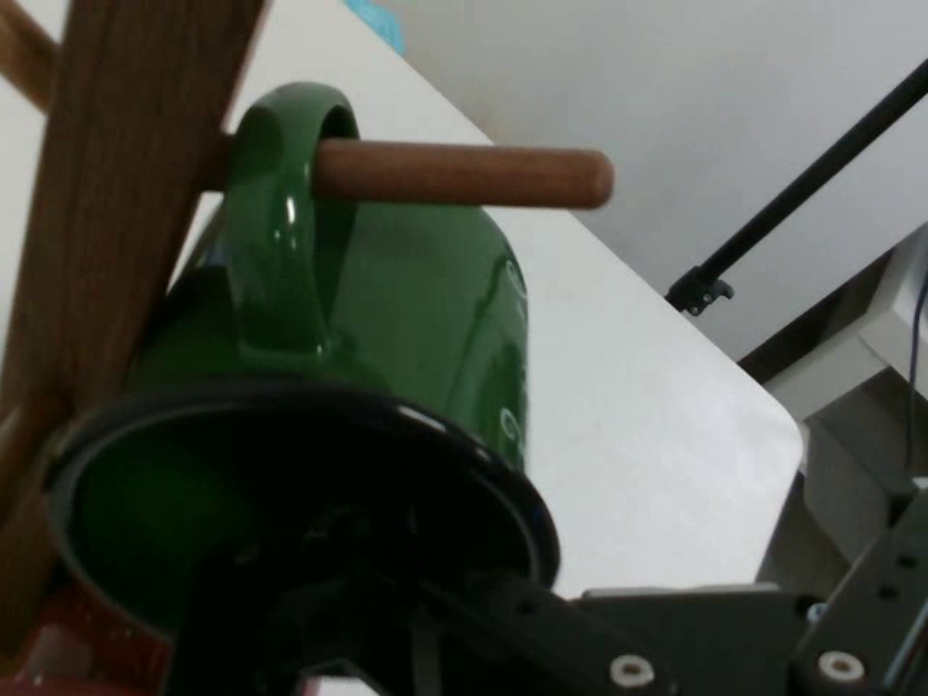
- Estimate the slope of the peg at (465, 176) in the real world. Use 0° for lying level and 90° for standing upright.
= 28°
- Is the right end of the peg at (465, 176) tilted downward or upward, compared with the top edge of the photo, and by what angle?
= Down by 2°
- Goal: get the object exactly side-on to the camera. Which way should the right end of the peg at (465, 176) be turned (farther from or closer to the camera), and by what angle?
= Turn it farther from the camera by 4°
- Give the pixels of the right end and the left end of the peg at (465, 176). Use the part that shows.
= (614, 182) and (315, 170)
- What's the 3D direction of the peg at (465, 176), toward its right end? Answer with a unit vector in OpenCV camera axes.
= (1.00, 0.05, -0.06)
